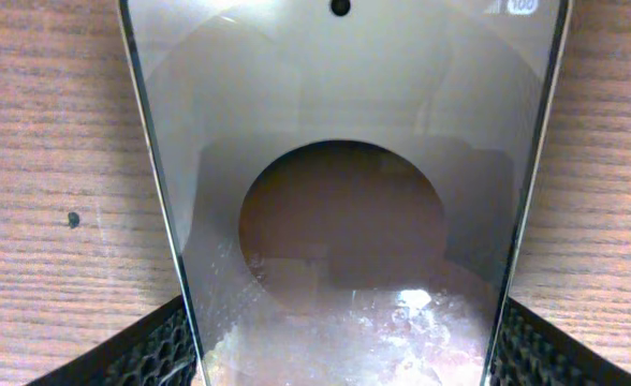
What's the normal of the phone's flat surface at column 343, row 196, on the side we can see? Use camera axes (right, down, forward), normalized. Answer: (-0.09, 0.33, -0.94)
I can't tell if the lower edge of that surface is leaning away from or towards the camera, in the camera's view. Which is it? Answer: Away.
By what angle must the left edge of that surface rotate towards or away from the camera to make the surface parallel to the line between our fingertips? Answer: 0 deg.
